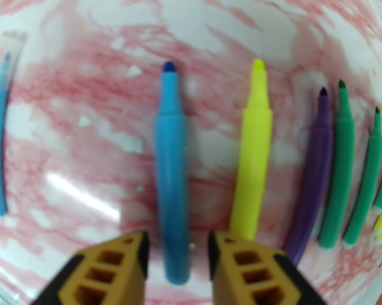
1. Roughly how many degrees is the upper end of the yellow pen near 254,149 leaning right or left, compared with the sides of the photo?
Right by 6 deg
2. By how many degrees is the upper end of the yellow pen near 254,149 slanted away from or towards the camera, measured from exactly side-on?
Towards by 2 deg
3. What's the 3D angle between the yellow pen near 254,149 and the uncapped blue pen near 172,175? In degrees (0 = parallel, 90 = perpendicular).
7 deg
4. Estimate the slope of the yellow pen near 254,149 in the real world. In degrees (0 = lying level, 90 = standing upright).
3 deg
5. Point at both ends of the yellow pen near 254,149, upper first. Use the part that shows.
258,59 and 239,239
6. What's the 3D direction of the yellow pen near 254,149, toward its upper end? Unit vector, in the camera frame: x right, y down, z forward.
[0.10, -0.99, -0.07]
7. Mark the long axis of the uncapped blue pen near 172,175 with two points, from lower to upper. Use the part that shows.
177,285 and 169,61
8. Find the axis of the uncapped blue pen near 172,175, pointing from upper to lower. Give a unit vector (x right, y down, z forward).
[0.03, 1.00, 0.07]
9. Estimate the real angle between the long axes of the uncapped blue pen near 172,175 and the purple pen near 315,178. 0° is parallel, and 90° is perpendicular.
10 deg
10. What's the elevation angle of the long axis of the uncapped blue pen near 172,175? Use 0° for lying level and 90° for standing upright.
4 deg
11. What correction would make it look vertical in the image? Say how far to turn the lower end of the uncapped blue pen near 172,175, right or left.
Turn it left by 2 deg
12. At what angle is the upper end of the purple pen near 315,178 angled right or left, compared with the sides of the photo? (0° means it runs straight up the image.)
Right by 12 deg
